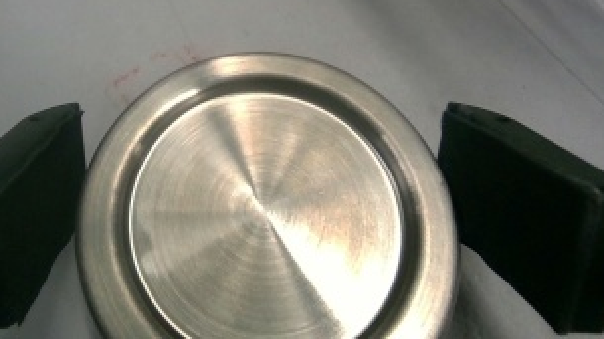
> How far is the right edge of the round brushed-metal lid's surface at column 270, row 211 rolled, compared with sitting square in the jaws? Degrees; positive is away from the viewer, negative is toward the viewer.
-1
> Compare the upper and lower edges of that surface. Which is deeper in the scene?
upper
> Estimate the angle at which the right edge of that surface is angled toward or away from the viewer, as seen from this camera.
away by 5 degrees
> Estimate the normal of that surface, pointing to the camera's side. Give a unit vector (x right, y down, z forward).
[0.15, -0.34, -0.93]
